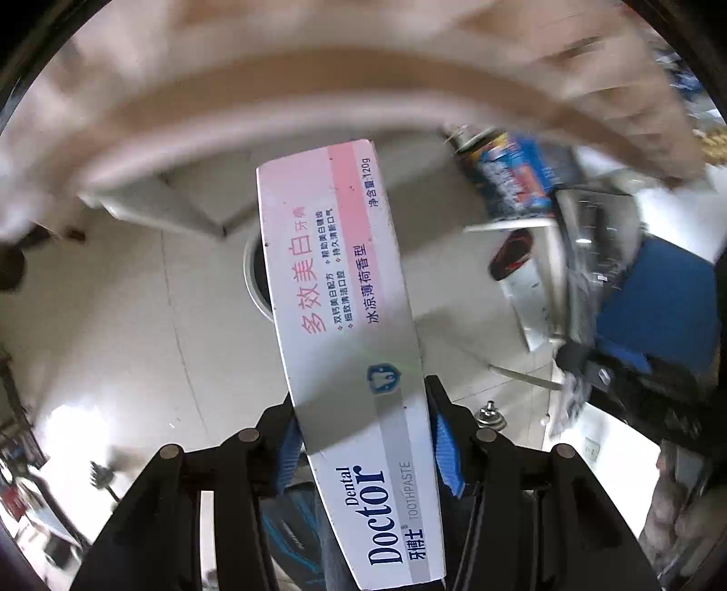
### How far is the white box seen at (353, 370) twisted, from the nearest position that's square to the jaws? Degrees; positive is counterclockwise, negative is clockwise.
11

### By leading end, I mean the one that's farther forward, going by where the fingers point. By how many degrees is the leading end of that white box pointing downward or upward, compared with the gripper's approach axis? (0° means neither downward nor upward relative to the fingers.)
75° upward.

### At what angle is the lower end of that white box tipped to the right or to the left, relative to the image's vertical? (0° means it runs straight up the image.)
11° to the right.

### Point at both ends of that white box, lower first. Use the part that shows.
(400, 588) and (317, 145)

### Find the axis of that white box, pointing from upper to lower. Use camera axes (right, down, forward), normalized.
x=0.17, y=0.98, z=-0.05

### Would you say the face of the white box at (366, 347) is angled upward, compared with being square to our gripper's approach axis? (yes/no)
Yes.

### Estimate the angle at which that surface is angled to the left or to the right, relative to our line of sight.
1° to the left.

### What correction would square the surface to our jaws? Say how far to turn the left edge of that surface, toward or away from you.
Turn it 2° toward me.

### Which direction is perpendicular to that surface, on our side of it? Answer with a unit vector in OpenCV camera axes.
x=-0.03, y=-0.05, z=-1.00

